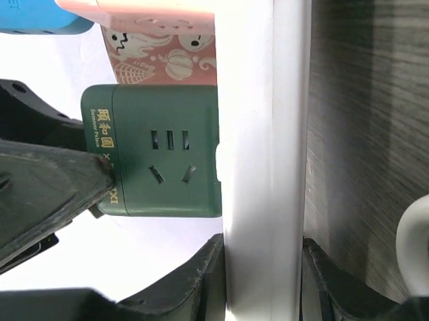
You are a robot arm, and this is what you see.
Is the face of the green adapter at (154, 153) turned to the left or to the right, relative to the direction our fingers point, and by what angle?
Left by 4°
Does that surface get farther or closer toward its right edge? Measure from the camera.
Closer
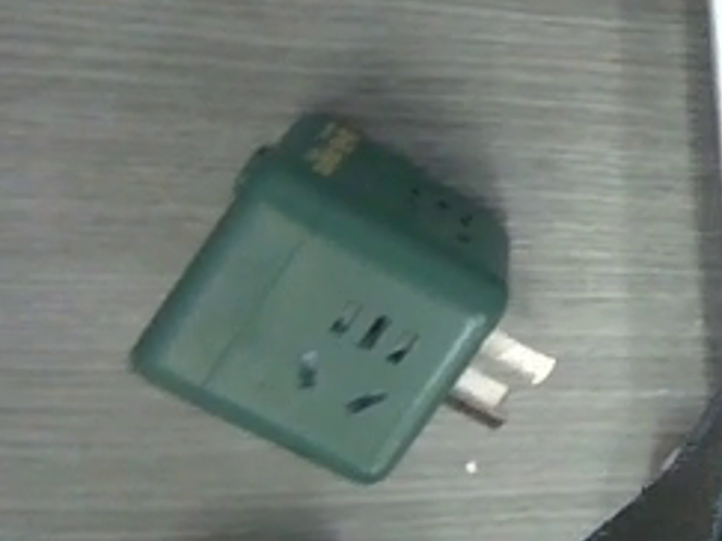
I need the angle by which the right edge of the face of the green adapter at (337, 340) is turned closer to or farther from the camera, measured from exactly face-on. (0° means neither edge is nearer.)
Closer by 5°
